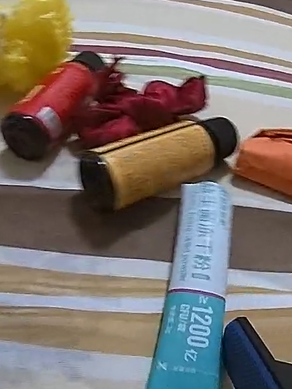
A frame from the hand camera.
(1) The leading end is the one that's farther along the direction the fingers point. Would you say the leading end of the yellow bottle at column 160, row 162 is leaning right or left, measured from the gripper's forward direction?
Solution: right
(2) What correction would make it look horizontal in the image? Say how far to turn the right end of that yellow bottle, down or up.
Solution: turn it 21° down
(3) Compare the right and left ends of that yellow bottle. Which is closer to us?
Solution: the left end
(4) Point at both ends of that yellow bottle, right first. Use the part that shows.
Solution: column 237, row 132 and column 83, row 193
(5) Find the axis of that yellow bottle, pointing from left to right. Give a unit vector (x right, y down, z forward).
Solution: x=0.78, y=-0.34, z=0.52
